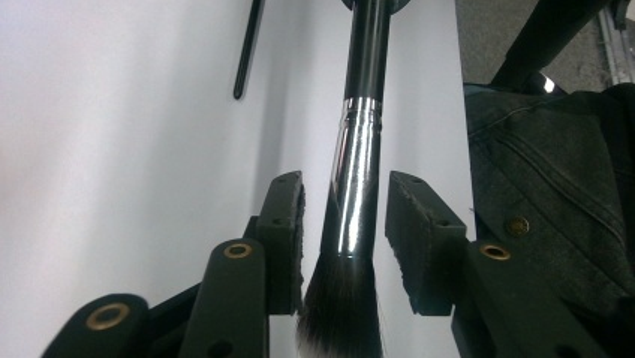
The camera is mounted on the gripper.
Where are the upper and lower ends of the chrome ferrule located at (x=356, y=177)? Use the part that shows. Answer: (x=366, y=98) and (x=346, y=256)
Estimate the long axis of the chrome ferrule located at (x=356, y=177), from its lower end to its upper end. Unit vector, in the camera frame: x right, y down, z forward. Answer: x=0.15, y=-0.97, z=0.18
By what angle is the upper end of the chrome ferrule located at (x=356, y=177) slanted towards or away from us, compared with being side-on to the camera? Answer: 12° away.
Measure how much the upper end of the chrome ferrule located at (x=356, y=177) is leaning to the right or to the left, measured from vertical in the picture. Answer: 8° right.
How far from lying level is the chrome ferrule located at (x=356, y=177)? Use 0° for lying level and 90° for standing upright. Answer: 4°.
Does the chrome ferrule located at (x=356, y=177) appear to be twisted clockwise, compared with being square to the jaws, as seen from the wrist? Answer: Yes.
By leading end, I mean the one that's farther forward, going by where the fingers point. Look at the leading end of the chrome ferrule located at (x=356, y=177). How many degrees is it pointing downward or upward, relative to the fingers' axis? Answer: 62° up.
